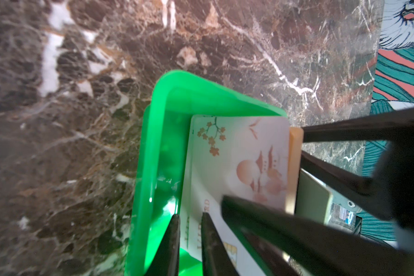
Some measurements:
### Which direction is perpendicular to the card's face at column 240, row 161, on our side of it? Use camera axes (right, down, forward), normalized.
[-0.42, -0.01, -0.91]

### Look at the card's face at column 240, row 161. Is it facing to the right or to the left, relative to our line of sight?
left

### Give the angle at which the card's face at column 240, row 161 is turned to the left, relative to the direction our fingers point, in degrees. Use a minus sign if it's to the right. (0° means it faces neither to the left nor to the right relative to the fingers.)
36

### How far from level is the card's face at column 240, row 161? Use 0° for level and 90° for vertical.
65°

